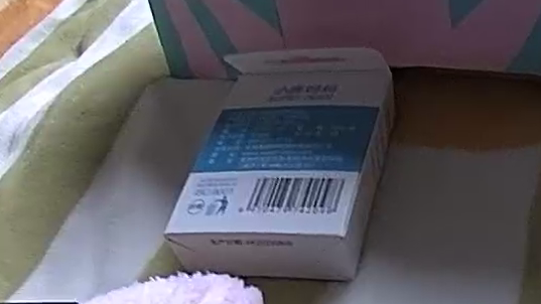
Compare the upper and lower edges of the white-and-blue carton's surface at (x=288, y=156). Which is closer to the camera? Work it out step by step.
Normal (right, down, forward): [-0.29, -0.71, -0.65]
Result: The lower edge.

